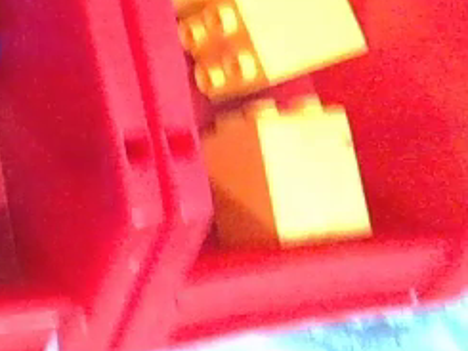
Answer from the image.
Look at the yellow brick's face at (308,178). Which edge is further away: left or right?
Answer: the right edge
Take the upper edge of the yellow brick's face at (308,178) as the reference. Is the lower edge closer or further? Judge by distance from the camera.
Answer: closer
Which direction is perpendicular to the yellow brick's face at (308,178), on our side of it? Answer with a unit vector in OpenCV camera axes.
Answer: [0.54, -0.15, -0.83]
